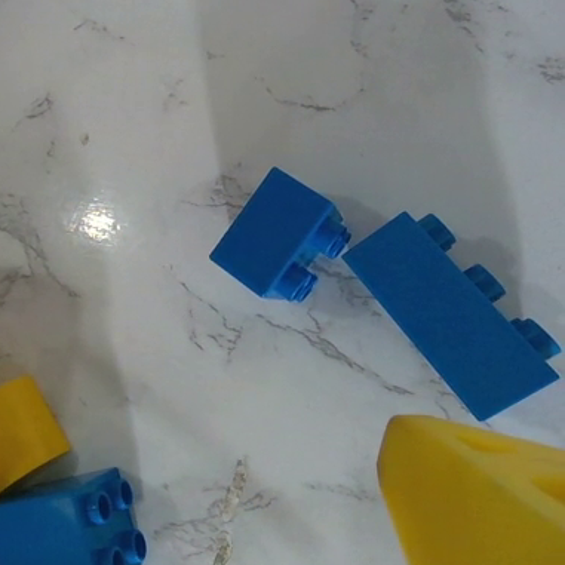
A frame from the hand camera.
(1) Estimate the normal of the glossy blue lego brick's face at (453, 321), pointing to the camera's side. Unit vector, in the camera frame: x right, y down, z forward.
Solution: x=-0.18, y=-0.05, z=-0.98
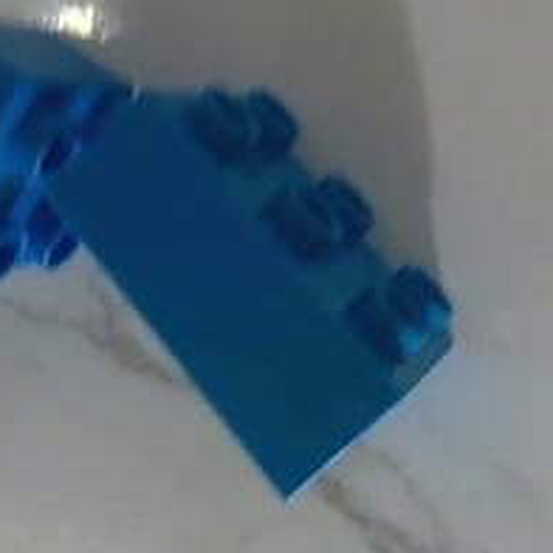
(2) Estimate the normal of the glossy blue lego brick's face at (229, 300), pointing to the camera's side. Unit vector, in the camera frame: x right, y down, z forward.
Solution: x=-0.34, y=0.12, z=-0.93
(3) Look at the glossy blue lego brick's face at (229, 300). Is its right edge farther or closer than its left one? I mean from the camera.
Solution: closer
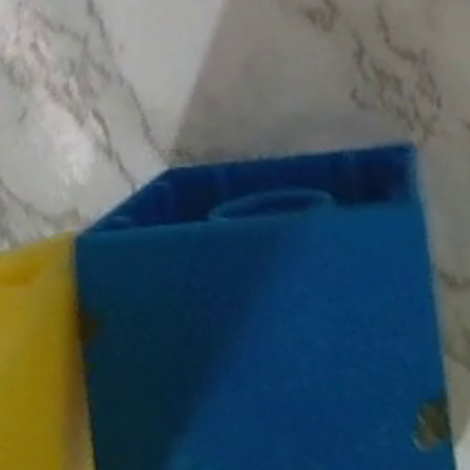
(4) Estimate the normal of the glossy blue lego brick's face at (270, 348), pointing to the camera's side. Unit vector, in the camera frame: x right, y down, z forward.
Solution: x=-0.16, y=0.33, z=-0.93
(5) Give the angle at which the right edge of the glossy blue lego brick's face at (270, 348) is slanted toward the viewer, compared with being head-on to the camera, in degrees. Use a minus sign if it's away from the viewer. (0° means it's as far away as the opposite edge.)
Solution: 8
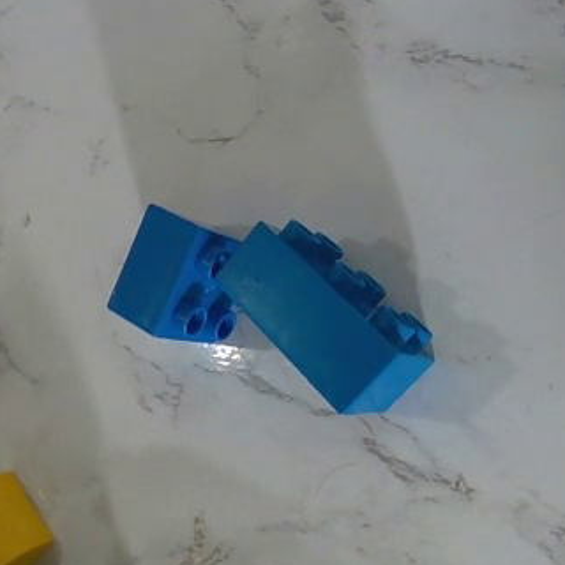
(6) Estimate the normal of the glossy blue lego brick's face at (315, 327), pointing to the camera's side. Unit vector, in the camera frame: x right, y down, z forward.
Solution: x=-0.44, y=-0.13, z=-0.89
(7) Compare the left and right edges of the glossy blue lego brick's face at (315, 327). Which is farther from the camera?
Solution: left
